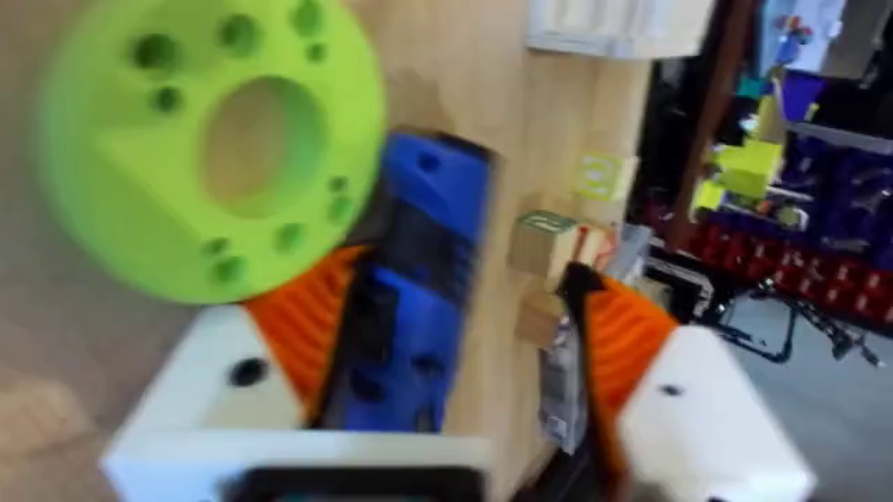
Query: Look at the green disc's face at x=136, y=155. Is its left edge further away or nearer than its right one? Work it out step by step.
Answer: Normal (right, down, forward): (0.76, 0.36, -0.54)
Result: nearer
